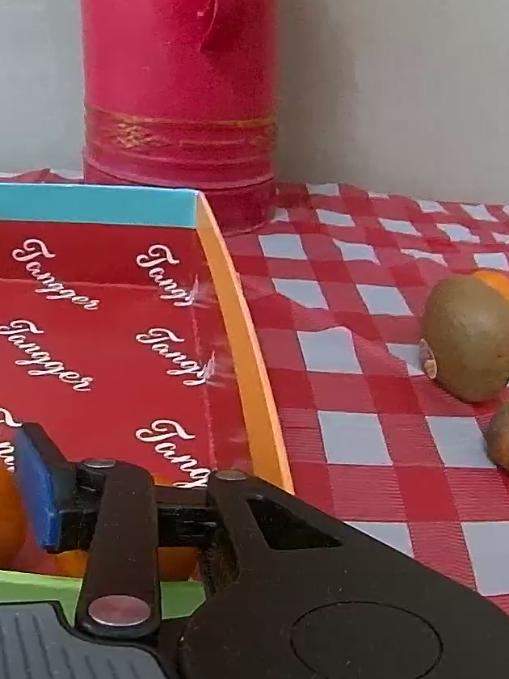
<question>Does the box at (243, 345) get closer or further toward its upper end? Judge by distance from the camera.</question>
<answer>Further</answer>
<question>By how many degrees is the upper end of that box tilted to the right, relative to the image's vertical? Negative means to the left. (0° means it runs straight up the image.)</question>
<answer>-14</answer>
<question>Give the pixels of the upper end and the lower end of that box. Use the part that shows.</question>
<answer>(197, 195) and (276, 498)</answer>
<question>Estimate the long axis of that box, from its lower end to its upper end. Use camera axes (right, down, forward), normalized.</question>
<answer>(-0.17, -0.55, 0.82)</answer>
